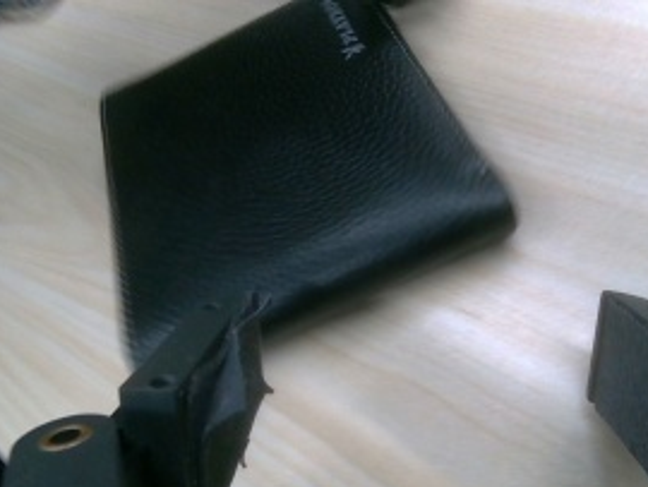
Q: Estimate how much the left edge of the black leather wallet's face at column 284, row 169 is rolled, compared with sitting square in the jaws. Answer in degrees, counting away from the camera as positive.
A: 17
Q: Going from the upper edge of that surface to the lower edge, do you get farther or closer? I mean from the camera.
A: closer
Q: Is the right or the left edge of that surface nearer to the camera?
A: the right edge
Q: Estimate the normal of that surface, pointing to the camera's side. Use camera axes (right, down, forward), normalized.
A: [-0.38, -0.42, -0.83]
